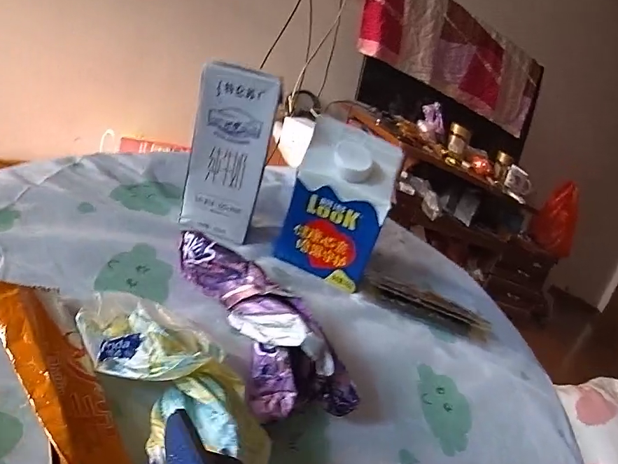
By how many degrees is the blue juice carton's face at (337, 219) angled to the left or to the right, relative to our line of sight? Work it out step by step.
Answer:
Normal (right, down, forward): x=-0.12, y=0.35, z=-0.93
Result: Left by 4 degrees
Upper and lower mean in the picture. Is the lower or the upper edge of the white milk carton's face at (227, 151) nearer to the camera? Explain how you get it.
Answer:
Normal (right, down, forward): x=0.00, y=0.42, z=-0.91
Result: Upper
